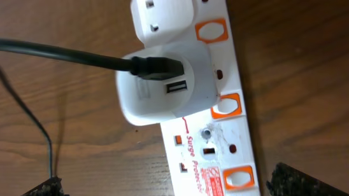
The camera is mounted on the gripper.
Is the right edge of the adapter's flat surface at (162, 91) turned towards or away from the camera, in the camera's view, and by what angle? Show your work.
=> Normal (right, down, forward): (-0.36, 0.05, -0.93)
Result: 25 degrees towards
